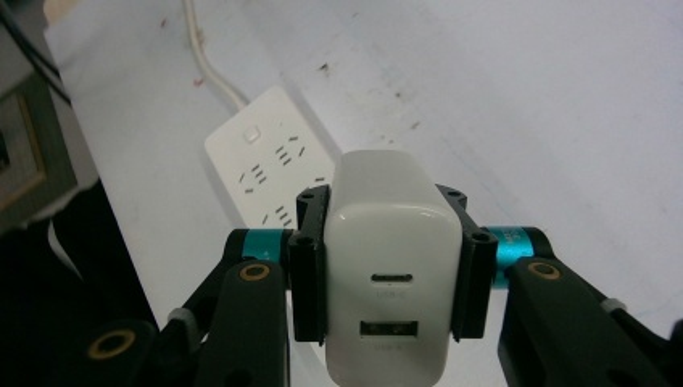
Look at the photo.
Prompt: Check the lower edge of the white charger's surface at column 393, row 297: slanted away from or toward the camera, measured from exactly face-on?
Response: Away.

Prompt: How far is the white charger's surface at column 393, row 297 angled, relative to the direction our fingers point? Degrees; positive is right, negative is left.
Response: -1

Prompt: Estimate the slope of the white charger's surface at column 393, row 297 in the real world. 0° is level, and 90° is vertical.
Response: 32°.

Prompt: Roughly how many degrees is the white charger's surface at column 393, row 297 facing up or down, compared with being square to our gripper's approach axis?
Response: 1° up.

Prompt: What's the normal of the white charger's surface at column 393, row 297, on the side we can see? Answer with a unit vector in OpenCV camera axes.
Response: [-0.02, 0.29, -0.96]

